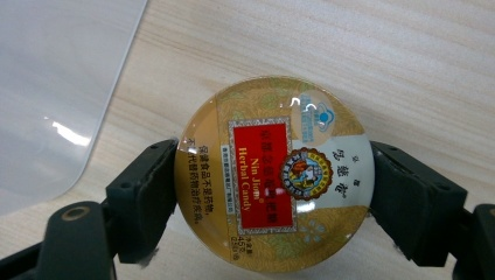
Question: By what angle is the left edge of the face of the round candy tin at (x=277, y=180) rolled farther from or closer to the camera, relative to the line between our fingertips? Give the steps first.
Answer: Normal (right, down, forward): (-0.06, 0.04, -1.00)
Line between the fingertips: (1.00, 0.01, 0.01)
Result: Farther by 4 degrees

